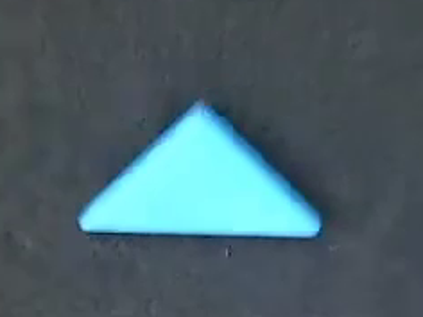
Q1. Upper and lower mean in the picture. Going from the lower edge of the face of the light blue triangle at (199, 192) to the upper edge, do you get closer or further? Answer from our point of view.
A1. Closer.

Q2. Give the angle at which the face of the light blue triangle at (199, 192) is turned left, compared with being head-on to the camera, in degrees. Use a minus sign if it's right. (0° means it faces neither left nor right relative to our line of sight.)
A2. 7

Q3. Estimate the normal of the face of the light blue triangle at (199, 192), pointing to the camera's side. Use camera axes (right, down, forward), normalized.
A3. (-0.10, 0.29, -0.95)

